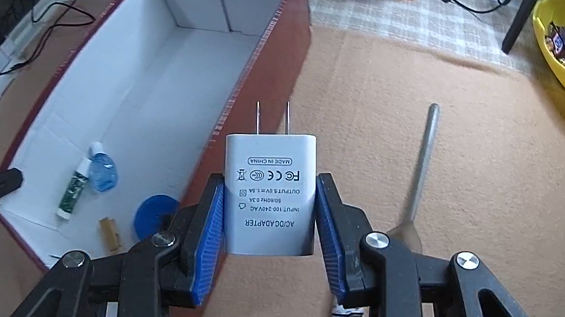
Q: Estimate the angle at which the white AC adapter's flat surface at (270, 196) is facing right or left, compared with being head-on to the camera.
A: Left by 2 deg
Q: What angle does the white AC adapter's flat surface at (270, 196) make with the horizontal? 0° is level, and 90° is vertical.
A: 22 deg
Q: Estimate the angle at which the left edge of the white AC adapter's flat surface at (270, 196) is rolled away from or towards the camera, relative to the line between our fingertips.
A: Away by 3 deg
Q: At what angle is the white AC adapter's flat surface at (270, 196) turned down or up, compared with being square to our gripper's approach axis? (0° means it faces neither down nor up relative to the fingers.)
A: Up by 28 deg
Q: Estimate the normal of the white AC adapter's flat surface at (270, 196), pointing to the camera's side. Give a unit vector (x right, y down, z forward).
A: x=0.00, y=-0.04, z=-1.00
